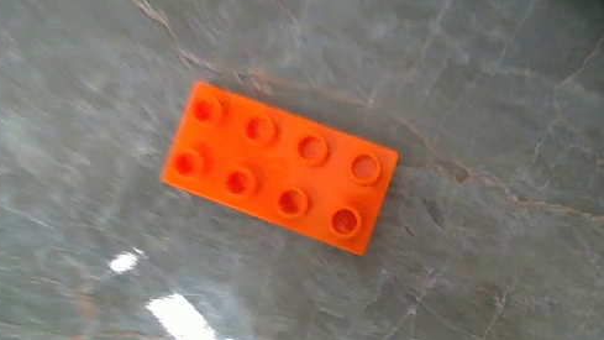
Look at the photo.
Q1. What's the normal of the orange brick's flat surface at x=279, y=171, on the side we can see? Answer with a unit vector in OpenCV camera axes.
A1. x=-0.17, y=-0.11, z=-0.98

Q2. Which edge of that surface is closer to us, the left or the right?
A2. The right edge.

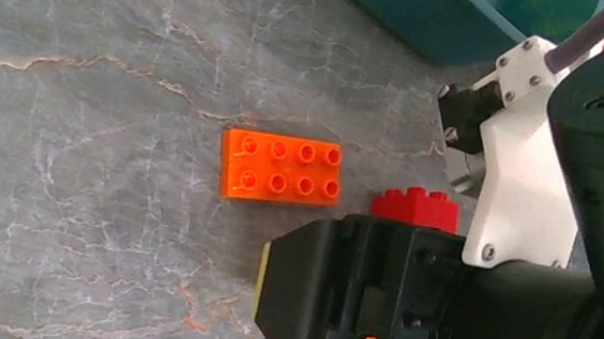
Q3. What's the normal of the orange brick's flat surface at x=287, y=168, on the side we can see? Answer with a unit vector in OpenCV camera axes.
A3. x=0.58, y=-0.11, z=-0.81

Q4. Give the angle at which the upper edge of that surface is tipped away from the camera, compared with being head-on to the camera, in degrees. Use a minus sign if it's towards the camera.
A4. 8

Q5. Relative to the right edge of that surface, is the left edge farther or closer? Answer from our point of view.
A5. Closer.

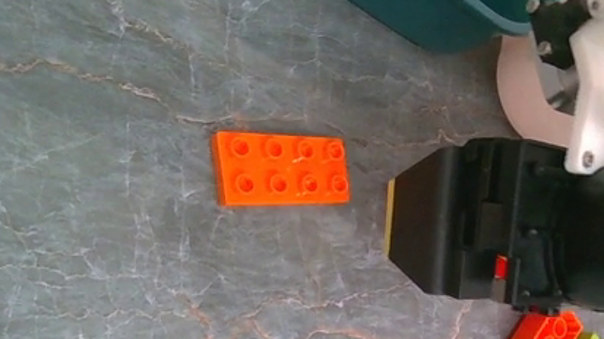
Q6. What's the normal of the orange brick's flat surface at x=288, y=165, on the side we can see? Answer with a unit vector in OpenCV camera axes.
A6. x=0.45, y=-0.22, z=-0.86

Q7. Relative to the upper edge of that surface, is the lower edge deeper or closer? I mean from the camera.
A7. Closer.

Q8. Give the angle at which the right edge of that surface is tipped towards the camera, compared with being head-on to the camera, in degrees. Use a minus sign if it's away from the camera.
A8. -27

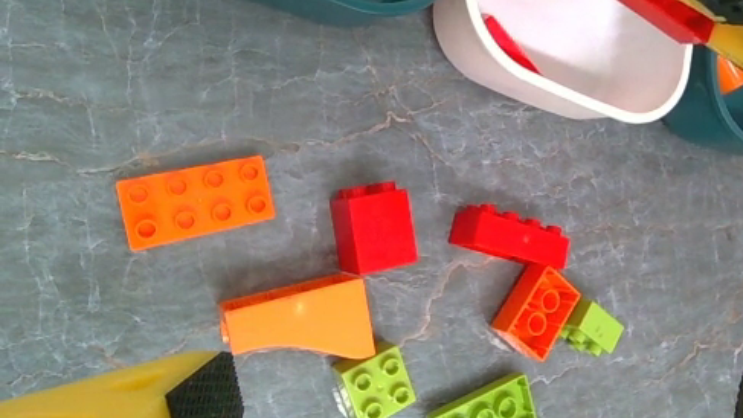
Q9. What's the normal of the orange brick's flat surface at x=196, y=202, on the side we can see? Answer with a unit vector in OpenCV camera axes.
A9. x=0.34, y=-0.05, z=-0.94

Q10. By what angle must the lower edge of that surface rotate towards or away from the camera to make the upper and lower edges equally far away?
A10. Turn it 3 deg away from the camera.

